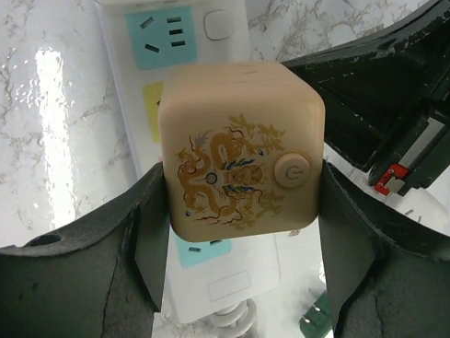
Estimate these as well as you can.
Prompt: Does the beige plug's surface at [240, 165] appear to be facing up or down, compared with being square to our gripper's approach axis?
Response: Up

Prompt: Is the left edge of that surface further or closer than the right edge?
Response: Closer

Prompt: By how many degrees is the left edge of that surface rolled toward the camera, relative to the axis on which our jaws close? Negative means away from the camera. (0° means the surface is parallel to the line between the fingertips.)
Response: 9

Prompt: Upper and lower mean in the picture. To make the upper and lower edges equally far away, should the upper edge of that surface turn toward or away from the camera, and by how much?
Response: Turn it 22° away from the camera

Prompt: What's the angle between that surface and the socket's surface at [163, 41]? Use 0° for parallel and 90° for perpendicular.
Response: 12°

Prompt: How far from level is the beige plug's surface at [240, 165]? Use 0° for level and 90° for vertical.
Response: 12°

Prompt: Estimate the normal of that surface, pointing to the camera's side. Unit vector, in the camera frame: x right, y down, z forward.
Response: [0.09, 0.39, -0.92]

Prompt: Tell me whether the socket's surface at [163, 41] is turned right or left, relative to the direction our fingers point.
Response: Right

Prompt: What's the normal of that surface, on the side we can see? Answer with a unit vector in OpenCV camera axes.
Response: [0.30, 0.34, -0.89]

